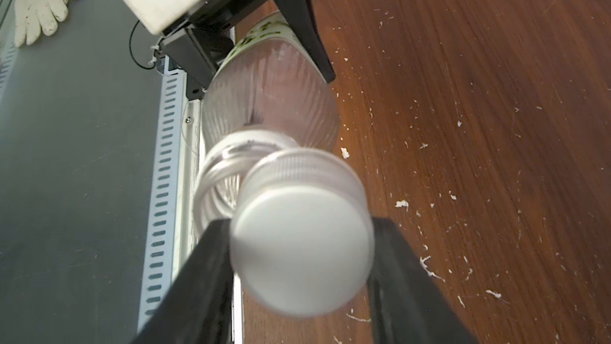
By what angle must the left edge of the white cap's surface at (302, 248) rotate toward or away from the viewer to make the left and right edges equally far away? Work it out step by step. Normal (right, down, forward): [0.02, 0.50, -0.87]
Result: 0°
